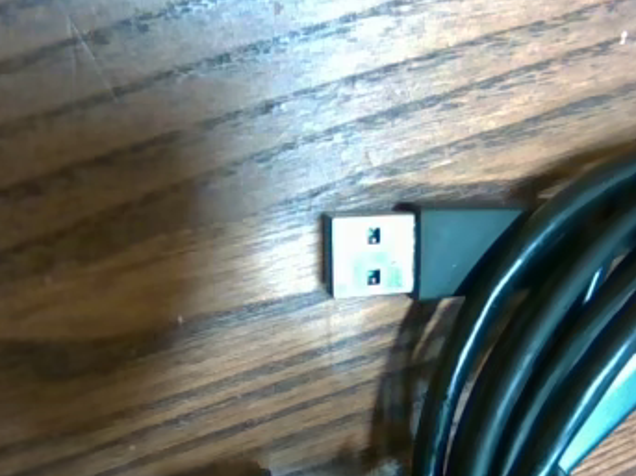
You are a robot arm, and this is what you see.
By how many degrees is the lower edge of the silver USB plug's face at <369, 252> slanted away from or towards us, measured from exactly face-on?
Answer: Away from us by 11 deg.
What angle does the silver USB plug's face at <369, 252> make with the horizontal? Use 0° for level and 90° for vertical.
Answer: 4 deg.
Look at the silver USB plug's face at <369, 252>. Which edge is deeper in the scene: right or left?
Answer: The right edge.
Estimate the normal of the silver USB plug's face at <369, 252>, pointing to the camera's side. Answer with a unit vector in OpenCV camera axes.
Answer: [0.24, 0.15, -0.96]
